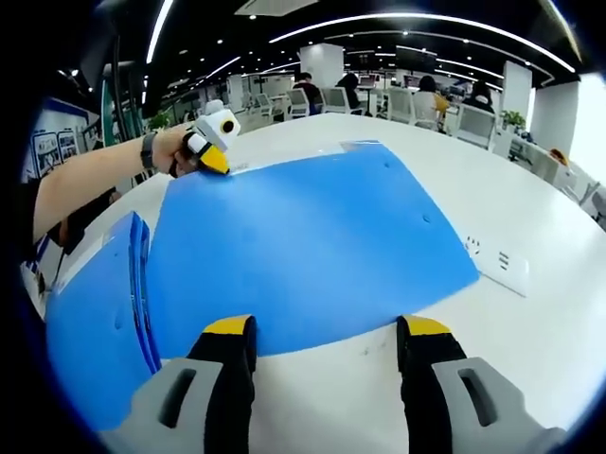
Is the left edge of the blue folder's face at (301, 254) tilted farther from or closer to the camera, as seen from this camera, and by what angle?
farther from the camera by 6 degrees
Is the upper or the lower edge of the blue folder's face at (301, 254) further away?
the upper edge
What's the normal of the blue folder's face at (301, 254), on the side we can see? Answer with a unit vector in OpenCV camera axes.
x=-0.08, y=-0.67, z=-0.74
